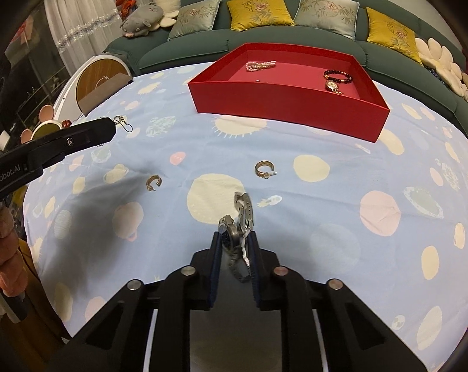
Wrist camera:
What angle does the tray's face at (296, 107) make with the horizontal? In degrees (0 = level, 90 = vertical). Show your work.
Normal (right, down, forward): x=-0.35, y=0.81, z=-0.46
Up: x=-0.15, y=-0.55, z=-0.82
Result: 89 degrees

